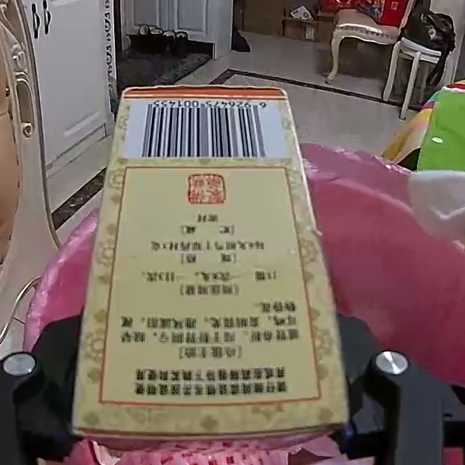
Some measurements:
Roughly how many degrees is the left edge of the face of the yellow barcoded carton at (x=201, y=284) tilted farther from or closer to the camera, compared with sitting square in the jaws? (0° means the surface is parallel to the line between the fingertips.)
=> 0 degrees
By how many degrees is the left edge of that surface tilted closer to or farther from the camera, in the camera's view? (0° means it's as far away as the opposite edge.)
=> 1 degree closer
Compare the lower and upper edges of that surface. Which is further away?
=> Upper
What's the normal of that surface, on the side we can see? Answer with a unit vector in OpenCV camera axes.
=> [0.07, -0.55, -0.83]
